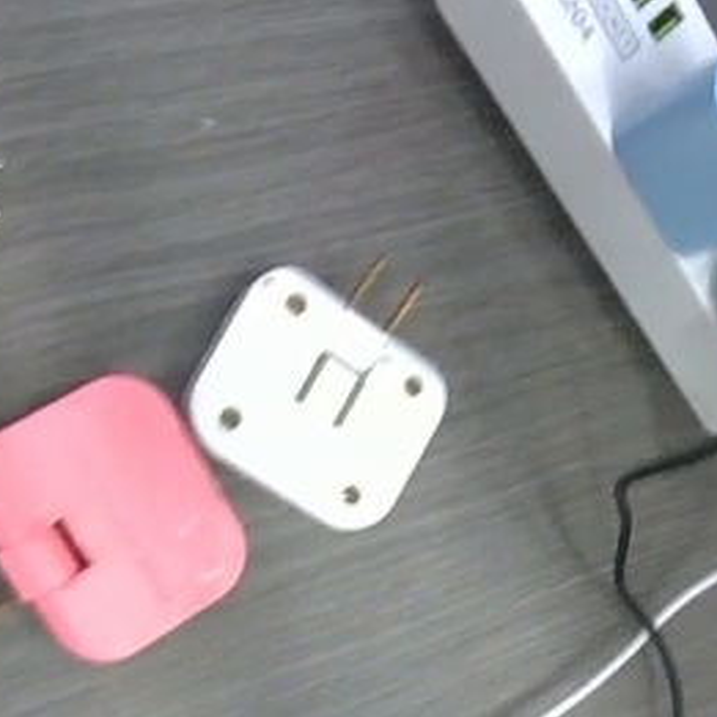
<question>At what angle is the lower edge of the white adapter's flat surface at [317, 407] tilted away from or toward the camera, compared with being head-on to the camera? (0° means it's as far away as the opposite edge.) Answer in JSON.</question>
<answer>{"direction": "toward", "degrees": 3}</answer>
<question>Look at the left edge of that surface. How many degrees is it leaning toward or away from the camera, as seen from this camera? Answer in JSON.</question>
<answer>{"direction": "toward", "degrees": 17}</answer>
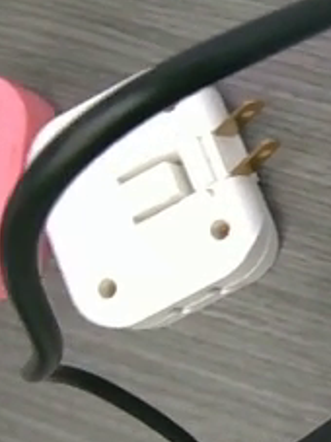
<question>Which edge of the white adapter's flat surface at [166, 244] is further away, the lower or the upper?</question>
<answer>the upper edge</answer>
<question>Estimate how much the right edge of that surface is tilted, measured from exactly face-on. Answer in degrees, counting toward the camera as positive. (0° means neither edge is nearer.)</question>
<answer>33</answer>
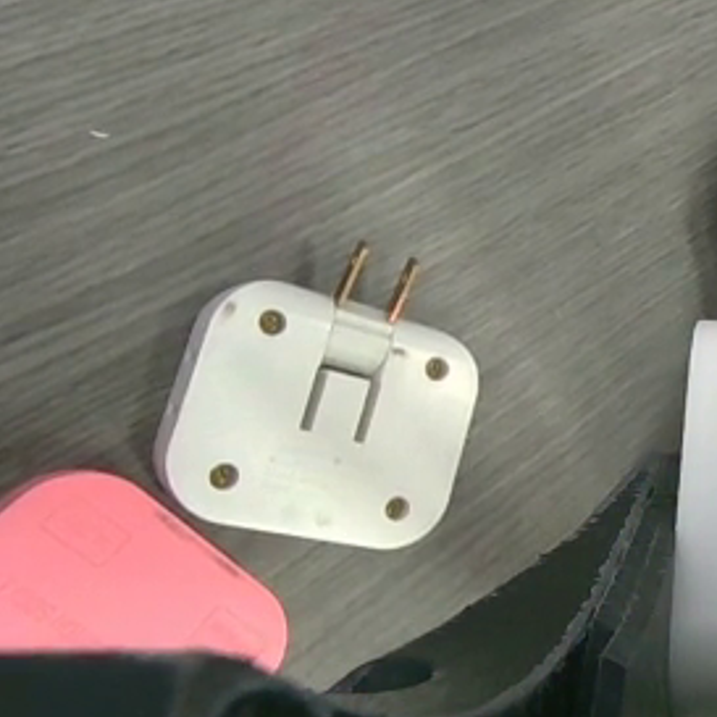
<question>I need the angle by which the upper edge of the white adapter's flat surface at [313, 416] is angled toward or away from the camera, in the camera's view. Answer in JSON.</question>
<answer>{"direction": "toward", "degrees": 3}</answer>
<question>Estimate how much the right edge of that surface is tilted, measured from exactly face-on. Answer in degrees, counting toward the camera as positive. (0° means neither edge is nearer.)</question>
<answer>-16</answer>
